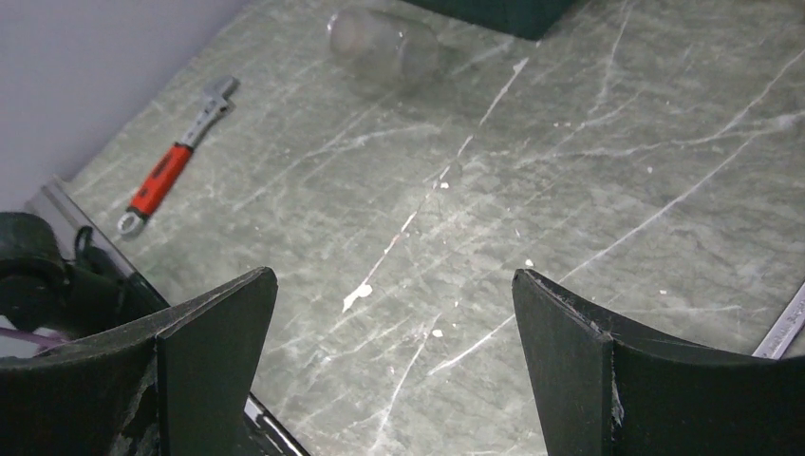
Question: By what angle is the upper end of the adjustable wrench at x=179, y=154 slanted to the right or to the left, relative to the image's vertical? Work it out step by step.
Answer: Ends: upper x=234, y=78; lower x=121, y=235
Result: To the right by 36 deg.

